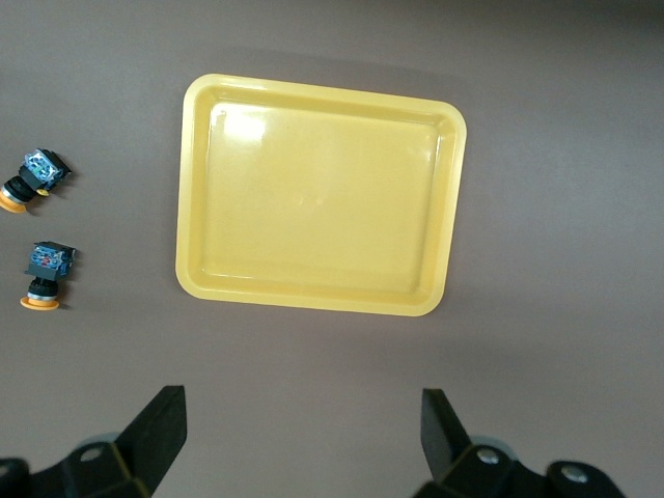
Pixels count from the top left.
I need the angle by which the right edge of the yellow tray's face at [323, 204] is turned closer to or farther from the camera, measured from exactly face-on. 2° farther from the camera
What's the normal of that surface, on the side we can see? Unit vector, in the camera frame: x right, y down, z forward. (0.05, 0.16, -0.99)
